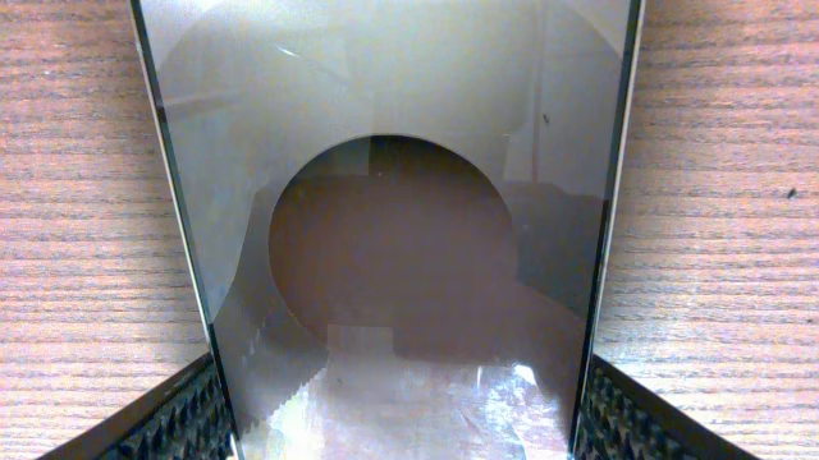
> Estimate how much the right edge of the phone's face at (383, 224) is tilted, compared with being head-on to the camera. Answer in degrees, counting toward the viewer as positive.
5
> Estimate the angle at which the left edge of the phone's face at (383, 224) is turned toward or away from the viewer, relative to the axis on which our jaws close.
0 degrees
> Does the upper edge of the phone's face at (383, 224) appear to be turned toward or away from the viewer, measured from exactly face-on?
Toward
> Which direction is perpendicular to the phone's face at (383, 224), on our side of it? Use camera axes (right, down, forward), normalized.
x=-0.02, y=0.35, z=-0.94
